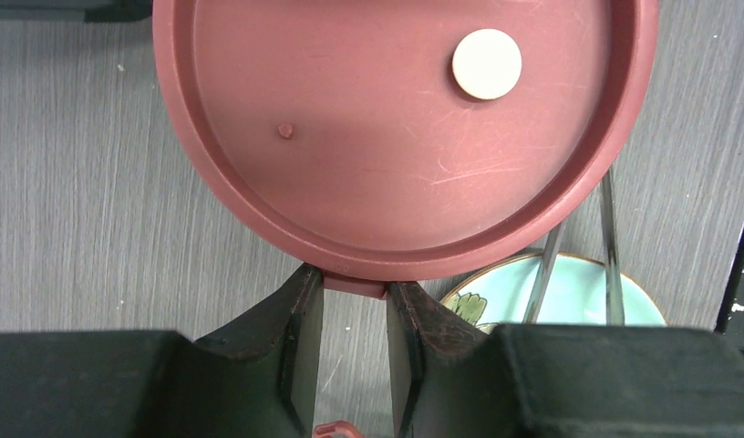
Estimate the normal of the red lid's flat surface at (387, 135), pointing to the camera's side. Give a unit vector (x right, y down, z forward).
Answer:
(0.03, 0.10, -0.99)
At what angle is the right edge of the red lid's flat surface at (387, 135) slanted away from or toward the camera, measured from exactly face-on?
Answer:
4° away from the camera
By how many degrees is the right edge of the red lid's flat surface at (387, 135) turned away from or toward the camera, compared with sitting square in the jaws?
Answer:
0°
